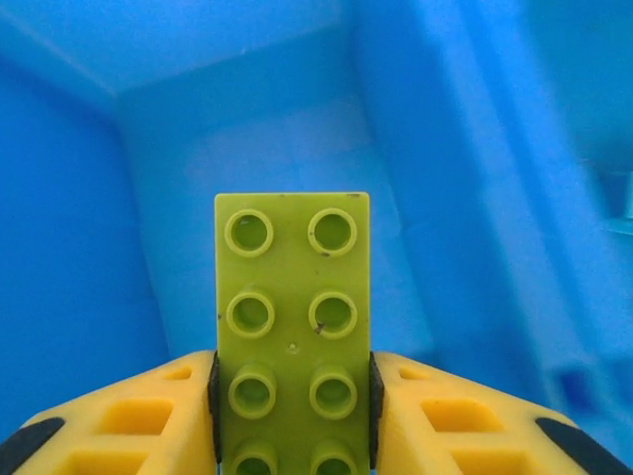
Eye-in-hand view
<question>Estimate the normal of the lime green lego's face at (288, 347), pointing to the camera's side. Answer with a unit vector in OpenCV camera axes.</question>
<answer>(0.02, 0.04, -1.00)</answer>
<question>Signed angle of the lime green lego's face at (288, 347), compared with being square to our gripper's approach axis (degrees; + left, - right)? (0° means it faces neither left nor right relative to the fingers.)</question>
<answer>2</answer>
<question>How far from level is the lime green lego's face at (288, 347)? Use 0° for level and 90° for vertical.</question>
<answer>7 deg</answer>
